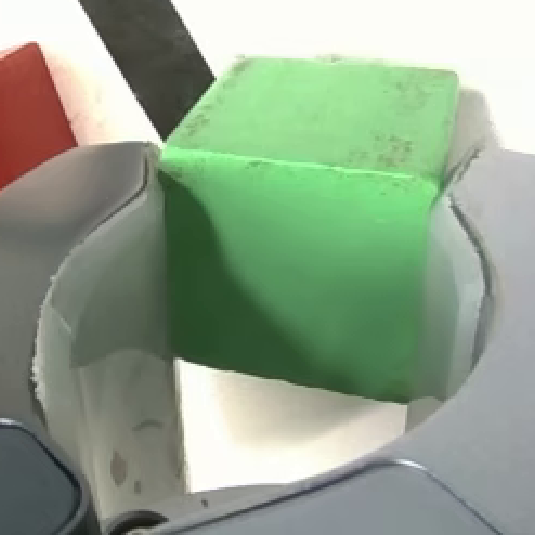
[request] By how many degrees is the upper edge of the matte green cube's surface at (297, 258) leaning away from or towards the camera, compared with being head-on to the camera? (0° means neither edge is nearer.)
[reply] Towards by 26 degrees
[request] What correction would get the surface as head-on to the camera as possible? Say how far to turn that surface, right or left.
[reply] Turn it right by 15 degrees
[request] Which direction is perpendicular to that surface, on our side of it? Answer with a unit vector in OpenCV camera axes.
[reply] [-0.26, 0.44, -0.86]
